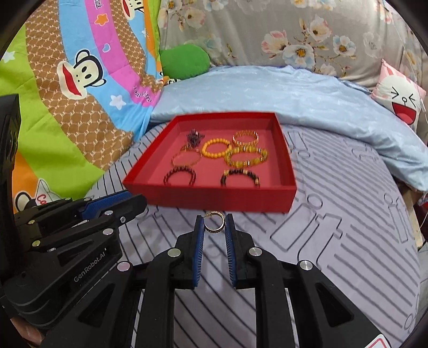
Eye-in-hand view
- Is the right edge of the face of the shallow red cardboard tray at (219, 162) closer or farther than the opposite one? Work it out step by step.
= Normal (right, down, forward): [-0.13, -0.73, -0.67]
Result: closer
